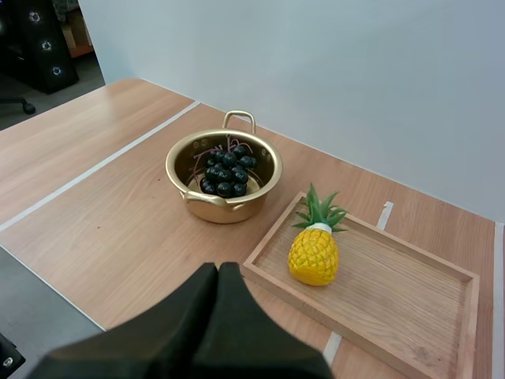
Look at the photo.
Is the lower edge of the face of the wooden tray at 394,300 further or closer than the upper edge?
Closer.
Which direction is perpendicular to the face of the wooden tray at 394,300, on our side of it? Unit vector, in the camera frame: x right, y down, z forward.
(0.06, -0.71, -0.70)
